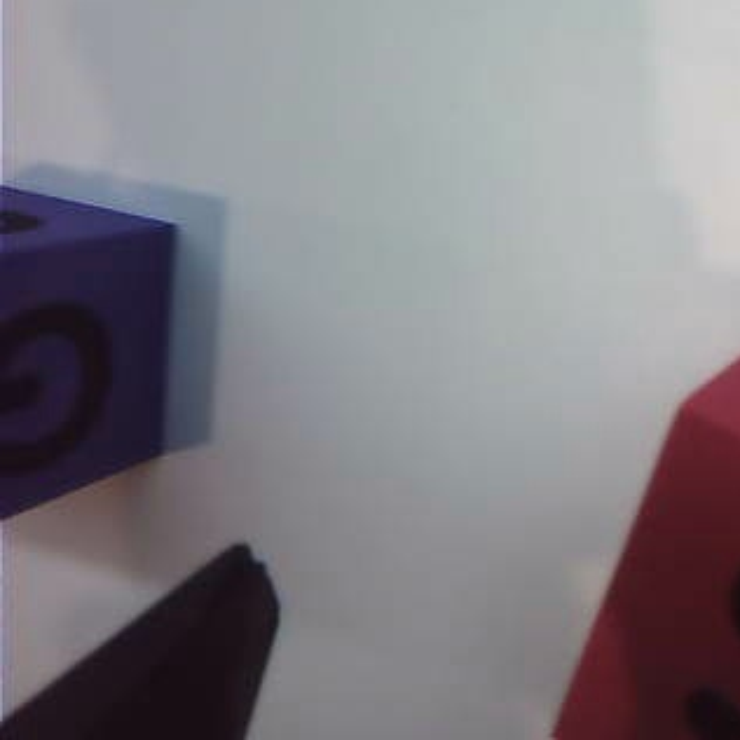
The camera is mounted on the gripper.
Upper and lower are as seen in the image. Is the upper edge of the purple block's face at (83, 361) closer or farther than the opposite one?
closer
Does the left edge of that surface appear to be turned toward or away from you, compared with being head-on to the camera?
toward
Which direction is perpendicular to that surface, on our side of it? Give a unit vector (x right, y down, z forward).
(0.82, 0.22, -0.53)
